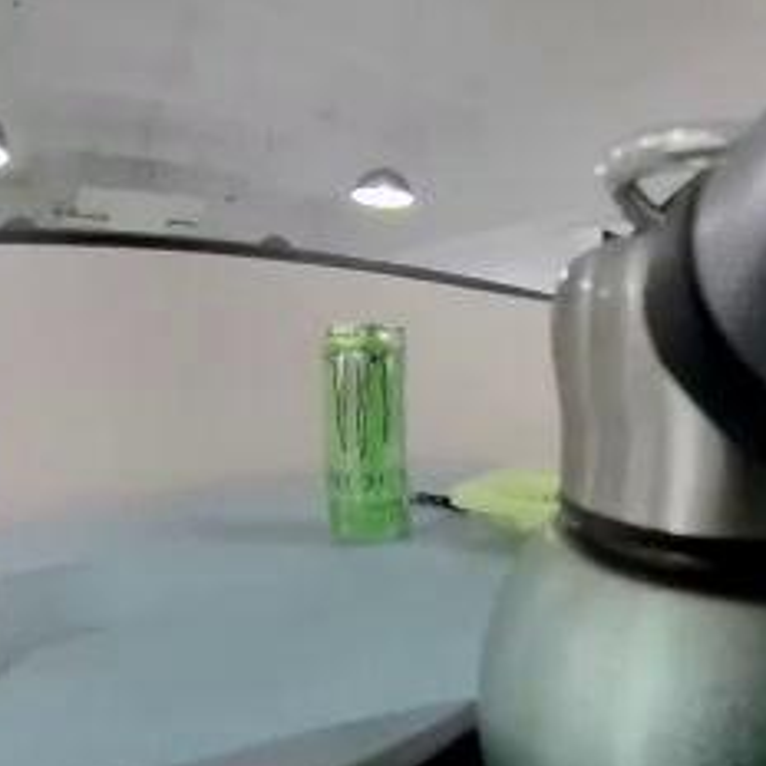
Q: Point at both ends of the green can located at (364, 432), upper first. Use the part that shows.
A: (364, 324) and (370, 540)
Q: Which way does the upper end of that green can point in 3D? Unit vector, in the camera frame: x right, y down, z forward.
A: [0.01, -1.00, -0.05]
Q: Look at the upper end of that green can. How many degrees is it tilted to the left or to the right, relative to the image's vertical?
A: left by 2°
